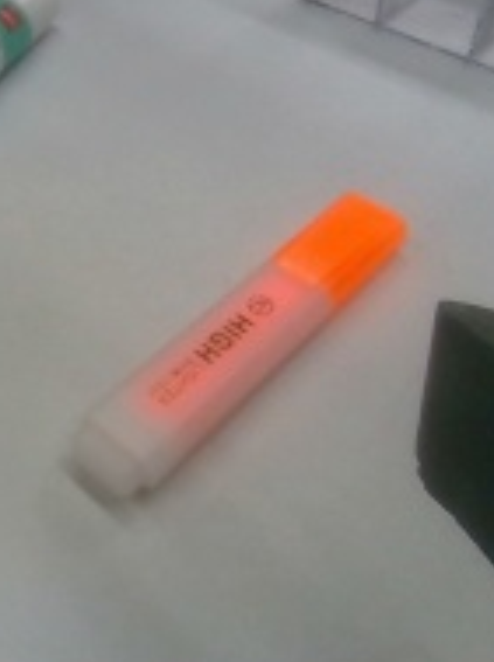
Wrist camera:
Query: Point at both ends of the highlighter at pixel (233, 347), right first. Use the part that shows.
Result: (389, 207) and (82, 483)
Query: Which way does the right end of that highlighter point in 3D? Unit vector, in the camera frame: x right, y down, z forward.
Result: [0.64, -0.58, 0.51]
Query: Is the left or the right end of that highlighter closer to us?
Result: left
